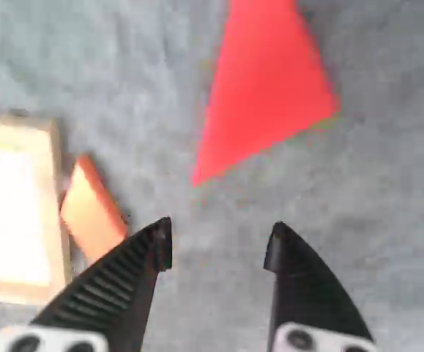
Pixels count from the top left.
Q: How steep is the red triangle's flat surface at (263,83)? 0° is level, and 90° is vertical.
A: 1°
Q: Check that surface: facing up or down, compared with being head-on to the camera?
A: down
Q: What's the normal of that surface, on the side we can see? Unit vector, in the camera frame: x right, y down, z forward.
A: [-0.07, 0.56, -0.83]
